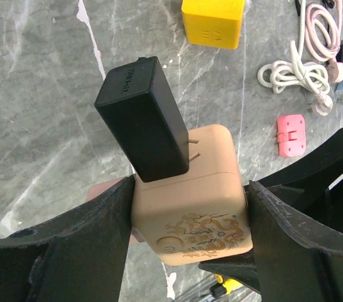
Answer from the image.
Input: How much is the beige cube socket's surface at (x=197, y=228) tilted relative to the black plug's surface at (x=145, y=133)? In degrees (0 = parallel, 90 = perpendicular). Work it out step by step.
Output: Normal (right, down, forward): (-0.04, 0.59, -0.81)
Other normal: (-0.01, 0.55, -0.83)
Result: 3 degrees
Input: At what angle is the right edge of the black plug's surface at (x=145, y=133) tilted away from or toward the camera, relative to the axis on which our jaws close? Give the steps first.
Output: Normal (right, down, forward): (-0.01, 0.55, -0.83)
Line between the fingertips: (0.99, 0.01, -0.12)
Result: 6 degrees away from the camera
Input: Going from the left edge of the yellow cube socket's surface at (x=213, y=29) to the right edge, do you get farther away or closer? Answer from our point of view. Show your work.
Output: Normal (right, down, forward): (-0.20, 0.97, -0.10)
Result: closer
